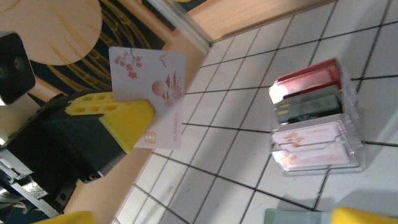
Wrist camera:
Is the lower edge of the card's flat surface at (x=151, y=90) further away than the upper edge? Yes
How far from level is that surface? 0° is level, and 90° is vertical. 80°
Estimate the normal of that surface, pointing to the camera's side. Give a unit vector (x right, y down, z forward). [0.00, 0.45, -0.90]
